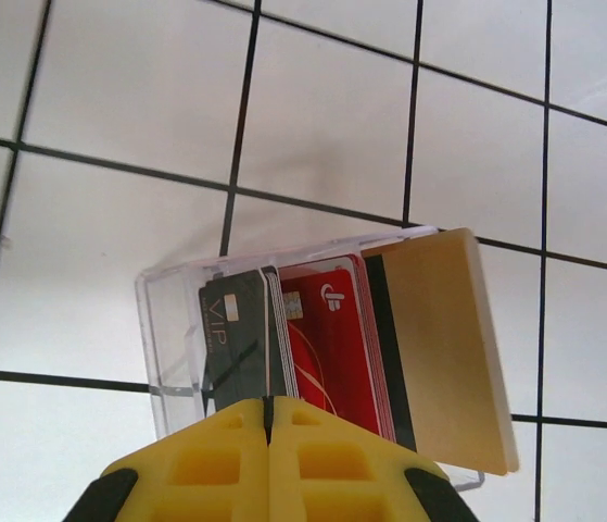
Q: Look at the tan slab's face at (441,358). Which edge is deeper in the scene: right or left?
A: Left
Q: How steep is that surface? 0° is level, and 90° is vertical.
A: 58 degrees
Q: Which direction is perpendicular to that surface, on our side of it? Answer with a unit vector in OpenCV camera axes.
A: [-0.59, 0.05, -0.81]
